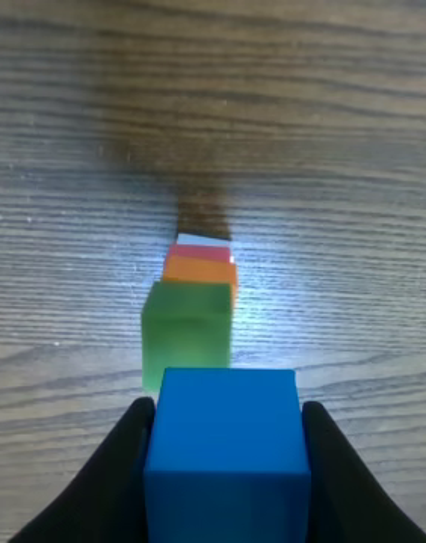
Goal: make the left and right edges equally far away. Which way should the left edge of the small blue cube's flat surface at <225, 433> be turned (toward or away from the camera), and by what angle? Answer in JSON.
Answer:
{"turn": "away", "degrees": 1}
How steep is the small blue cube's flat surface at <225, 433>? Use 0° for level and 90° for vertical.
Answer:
81°.
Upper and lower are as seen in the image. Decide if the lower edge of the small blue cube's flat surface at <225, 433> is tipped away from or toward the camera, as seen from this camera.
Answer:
Toward.
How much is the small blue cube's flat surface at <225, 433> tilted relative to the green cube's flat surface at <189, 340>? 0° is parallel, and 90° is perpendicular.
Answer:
75°.
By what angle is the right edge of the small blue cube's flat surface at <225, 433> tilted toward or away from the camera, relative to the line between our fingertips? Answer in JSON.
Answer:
{"direction": "none", "degrees": 0}
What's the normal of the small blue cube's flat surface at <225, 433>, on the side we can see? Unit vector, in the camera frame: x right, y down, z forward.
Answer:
(0.00, -0.90, -0.44)
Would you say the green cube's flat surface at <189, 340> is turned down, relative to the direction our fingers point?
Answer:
No.
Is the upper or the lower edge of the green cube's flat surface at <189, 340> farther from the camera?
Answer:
The lower edge.
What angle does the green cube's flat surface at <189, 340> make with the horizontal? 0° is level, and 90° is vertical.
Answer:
6°.
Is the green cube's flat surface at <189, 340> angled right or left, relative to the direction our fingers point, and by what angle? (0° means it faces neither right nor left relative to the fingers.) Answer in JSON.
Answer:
{"direction": "right", "degrees": 4}
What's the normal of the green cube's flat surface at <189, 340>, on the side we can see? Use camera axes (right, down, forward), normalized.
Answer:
(0.02, 0.19, -0.98)
